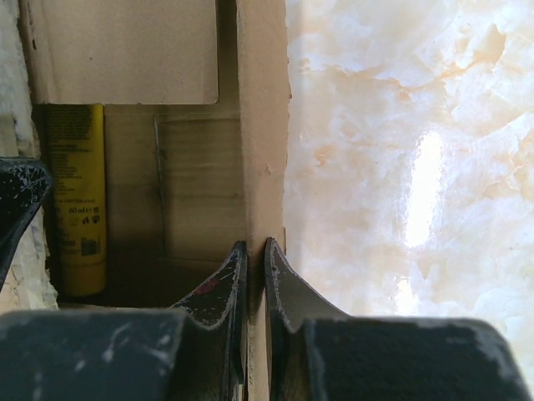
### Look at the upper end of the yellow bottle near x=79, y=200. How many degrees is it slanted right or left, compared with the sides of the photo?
Left by 3°.

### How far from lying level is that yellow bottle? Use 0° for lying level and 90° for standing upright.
3°.

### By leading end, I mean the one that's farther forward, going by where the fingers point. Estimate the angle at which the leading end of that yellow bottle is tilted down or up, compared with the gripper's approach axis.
Up by 49°.

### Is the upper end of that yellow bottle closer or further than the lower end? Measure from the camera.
Closer.

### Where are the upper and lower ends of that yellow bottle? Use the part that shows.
x=75, y=103 and x=84, y=295

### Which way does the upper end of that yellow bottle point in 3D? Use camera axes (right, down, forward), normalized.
[0.04, -0.99, -0.16]

